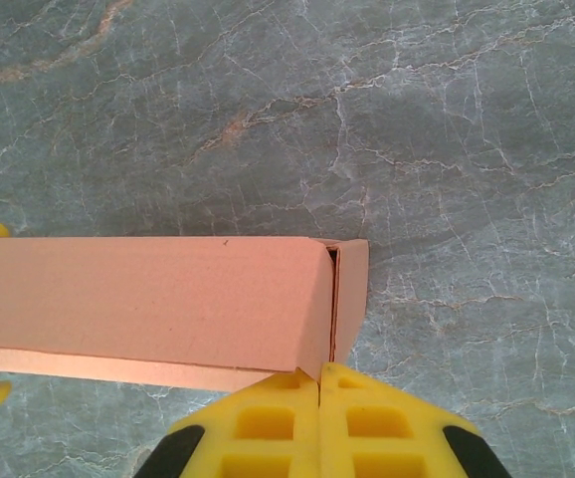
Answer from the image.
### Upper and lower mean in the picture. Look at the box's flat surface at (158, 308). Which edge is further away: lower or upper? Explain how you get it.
Normal (right, down, forward): (-0.26, -0.67, -0.70)
Result: the upper edge

